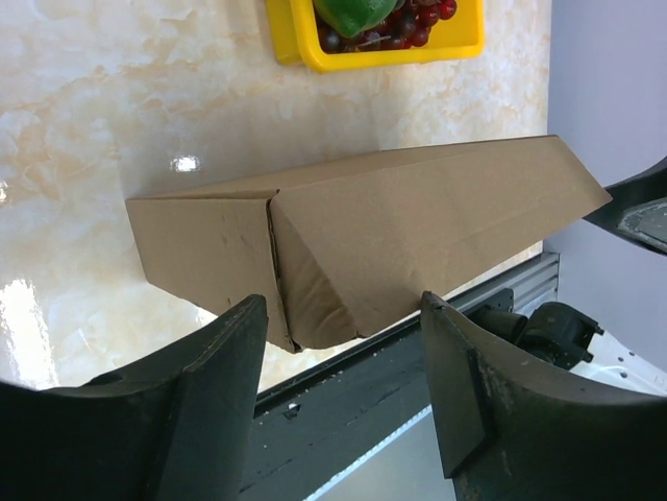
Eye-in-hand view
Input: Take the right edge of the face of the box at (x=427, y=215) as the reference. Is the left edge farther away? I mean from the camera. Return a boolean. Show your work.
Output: Normal (right, down, forward): [0.50, -0.40, -0.77]
Result: false
